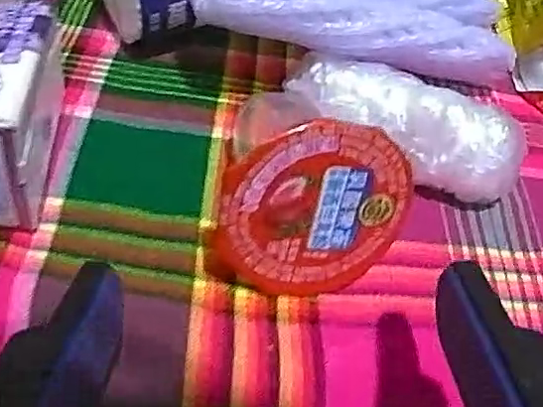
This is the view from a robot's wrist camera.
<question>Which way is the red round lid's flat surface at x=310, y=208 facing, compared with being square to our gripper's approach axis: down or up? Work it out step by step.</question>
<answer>Normal (right, down, forward): (0.26, 0.54, -0.80)
Fingers: (0.00, -0.40, 0.91)
Result: Down.</answer>
